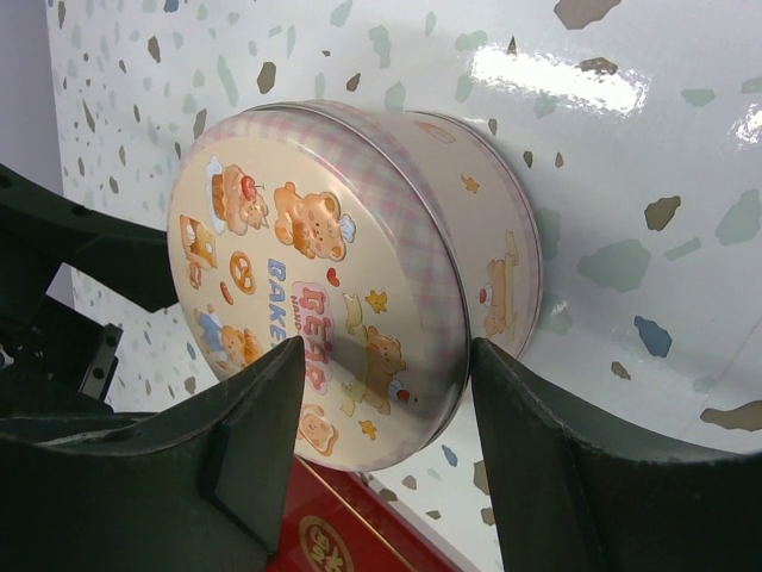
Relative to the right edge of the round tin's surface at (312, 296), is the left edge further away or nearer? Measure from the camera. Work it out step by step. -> Normal (right, down, forward): [-0.58, 0.34, -0.74]
Result: further away
